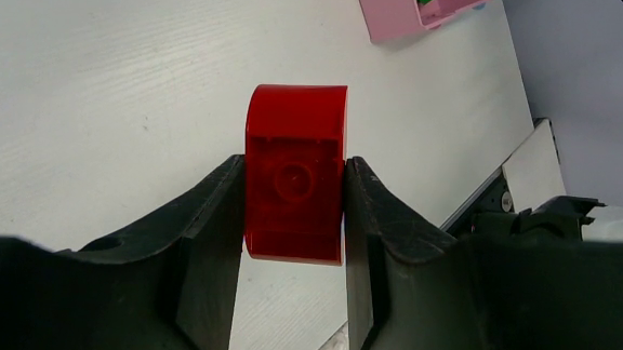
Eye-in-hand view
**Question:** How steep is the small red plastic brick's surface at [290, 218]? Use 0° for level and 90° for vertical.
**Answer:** 46°

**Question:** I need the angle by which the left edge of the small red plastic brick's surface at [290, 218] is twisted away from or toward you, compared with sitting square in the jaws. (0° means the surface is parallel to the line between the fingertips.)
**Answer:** Away by 7°

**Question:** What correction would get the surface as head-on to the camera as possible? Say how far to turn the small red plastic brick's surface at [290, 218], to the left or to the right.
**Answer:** Turn it right by 10°

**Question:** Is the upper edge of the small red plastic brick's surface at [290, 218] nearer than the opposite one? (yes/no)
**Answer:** Yes

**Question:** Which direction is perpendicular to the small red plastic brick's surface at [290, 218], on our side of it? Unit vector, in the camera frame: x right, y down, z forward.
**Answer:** (-0.11, 0.20, -0.97)

